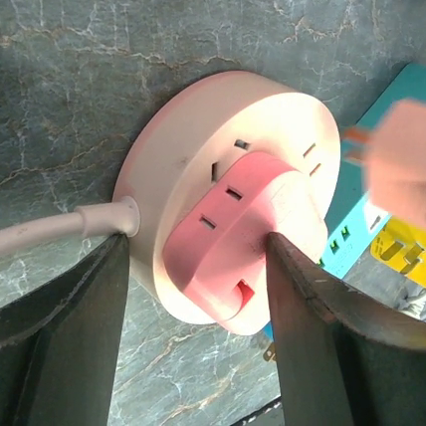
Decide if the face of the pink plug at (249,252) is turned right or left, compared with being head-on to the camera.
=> Right
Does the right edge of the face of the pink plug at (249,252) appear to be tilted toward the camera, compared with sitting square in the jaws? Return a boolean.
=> False
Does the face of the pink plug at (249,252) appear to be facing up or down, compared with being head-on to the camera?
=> Down
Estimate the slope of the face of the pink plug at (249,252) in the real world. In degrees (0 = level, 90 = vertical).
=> 5°
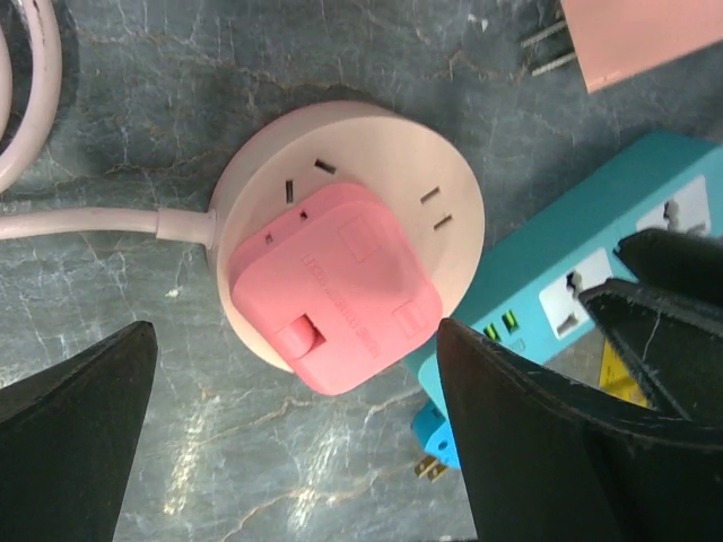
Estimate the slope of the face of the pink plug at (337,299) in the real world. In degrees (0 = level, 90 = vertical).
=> 4°
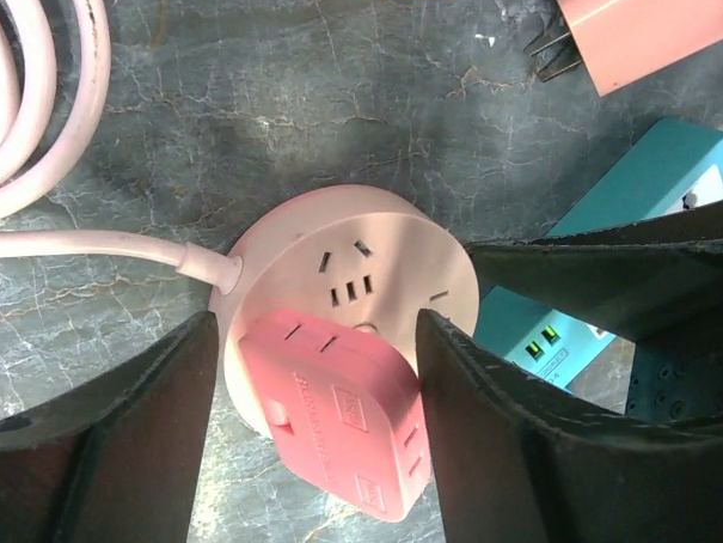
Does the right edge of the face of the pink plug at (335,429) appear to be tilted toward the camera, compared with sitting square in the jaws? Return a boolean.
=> True
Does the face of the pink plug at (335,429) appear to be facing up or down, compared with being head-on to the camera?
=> Down
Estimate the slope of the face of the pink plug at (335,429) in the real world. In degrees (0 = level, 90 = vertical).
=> 62°
